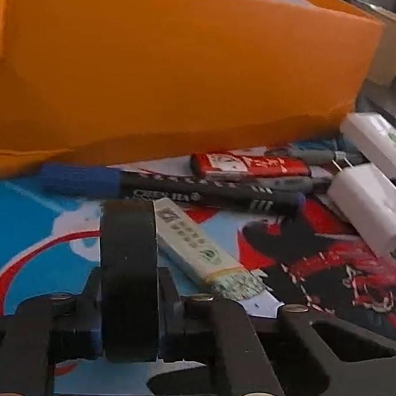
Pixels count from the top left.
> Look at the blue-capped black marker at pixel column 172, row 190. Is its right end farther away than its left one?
yes
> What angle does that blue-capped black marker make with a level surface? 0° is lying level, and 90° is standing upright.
0 deg
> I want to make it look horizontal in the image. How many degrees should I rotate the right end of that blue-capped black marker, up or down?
turn it up by 6 deg
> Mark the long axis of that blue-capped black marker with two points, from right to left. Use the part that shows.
column 303, row 203 and column 41, row 176
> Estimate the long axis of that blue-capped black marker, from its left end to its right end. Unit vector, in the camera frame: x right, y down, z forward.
x=0.95, y=0.10, z=0.29
